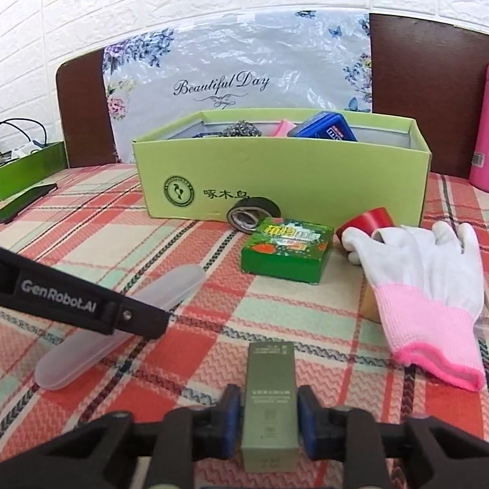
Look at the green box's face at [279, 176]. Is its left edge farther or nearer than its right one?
Farther.

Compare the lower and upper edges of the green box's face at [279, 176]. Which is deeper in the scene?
Lower.

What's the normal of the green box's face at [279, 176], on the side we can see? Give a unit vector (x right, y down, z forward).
[-0.34, 0.51, -0.79]

